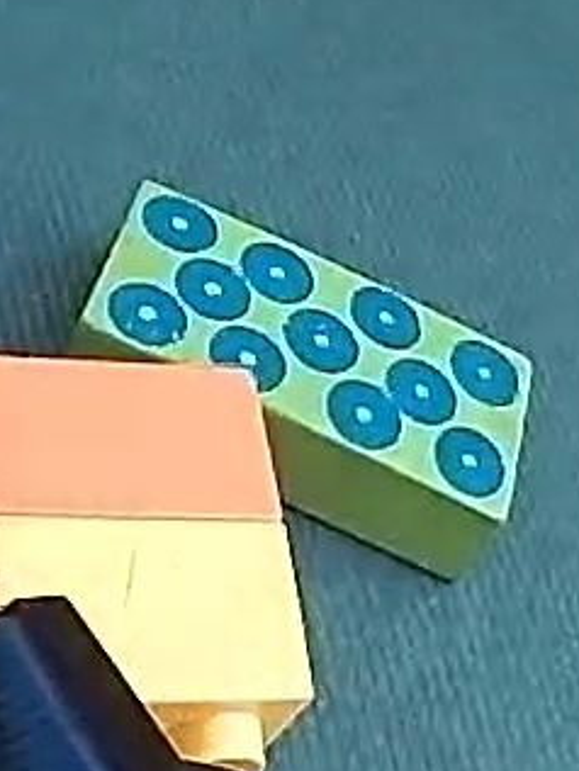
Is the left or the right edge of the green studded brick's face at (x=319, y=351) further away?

right

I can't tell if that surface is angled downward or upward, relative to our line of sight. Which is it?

up

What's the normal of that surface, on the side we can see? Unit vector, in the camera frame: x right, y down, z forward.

(0.37, -0.59, -0.72)

